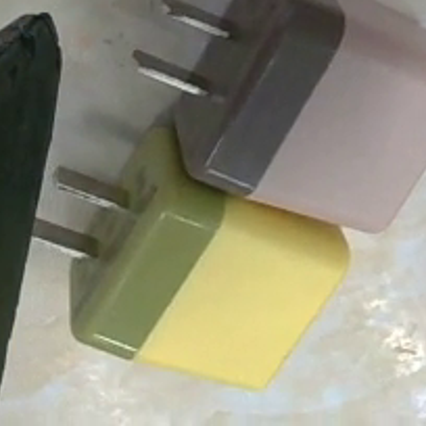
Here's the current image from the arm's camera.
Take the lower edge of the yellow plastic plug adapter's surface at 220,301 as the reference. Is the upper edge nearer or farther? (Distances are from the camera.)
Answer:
nearer
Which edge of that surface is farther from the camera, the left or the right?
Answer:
the right edge
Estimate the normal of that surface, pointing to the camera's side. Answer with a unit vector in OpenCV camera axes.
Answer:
(0.16, 0.60, -0.79)
